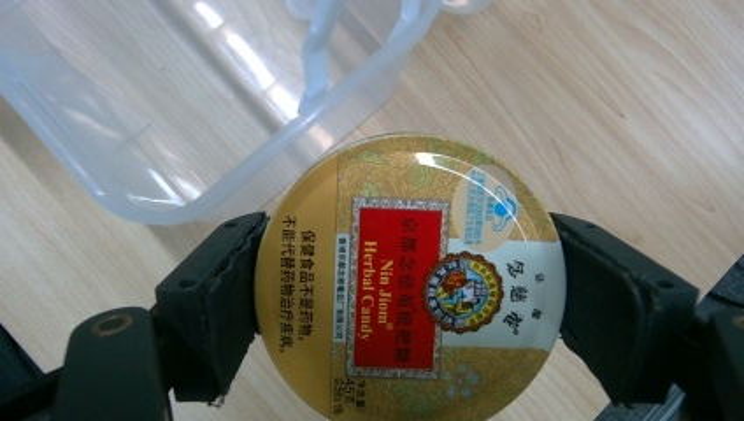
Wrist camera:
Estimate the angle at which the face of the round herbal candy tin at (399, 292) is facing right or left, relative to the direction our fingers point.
Left by 1°.

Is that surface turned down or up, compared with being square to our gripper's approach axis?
Up.

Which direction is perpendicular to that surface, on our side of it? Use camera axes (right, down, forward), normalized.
x=-0.01, y=0.06, z=-1.00

